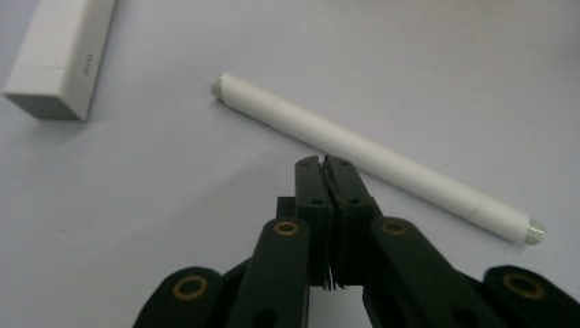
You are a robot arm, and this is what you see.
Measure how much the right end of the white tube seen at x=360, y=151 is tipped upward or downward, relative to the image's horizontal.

Down by 26 degrees

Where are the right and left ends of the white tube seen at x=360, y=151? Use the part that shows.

x=542, y=239 and x=214, y=81

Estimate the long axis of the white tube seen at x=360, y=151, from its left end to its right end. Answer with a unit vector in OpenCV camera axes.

x=0.90, y=0.44, z=-0.06

